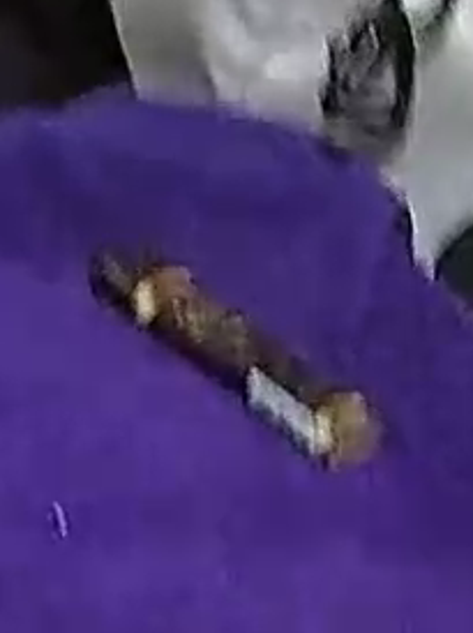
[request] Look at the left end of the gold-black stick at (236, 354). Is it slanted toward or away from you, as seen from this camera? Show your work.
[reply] Ends: left (101, 255); right (368, 459)
Axis, right to left (right, down, forward): [-0.74, -0.54, 0.39]
Result: Away from me.
